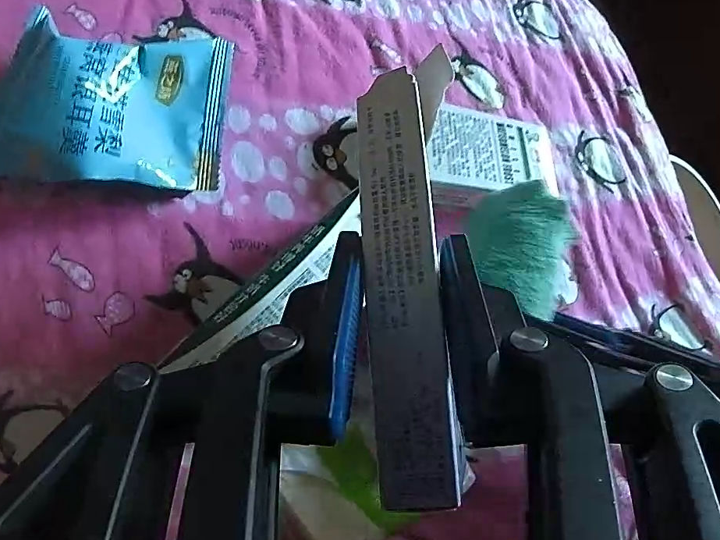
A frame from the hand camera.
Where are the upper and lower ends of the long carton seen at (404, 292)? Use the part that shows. (385, 69) and (424, 512)
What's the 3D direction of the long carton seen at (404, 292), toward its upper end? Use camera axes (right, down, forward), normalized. x=-0.05, y=-0.96, z=0.27
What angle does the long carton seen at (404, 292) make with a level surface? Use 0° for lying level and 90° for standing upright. 3°.
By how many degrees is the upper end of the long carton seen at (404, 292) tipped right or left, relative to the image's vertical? 5° left.
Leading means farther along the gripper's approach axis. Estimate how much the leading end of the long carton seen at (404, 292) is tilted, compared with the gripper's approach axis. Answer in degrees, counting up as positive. 44
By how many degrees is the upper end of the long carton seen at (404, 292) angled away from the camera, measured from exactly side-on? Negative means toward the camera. 16
